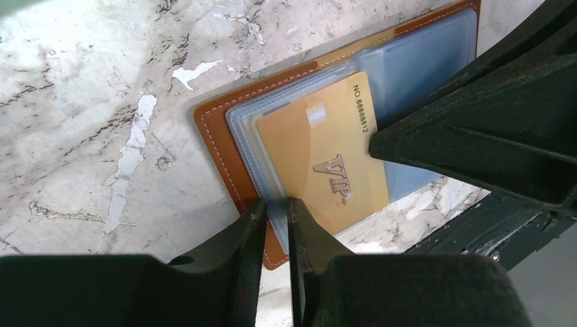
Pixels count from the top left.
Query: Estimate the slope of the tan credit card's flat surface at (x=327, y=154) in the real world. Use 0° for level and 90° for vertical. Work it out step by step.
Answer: Normal (right, down, forward): [0.30, 0.36, -0.89]
Up: [0.39, 0.35, -0.85]
Result: 6°
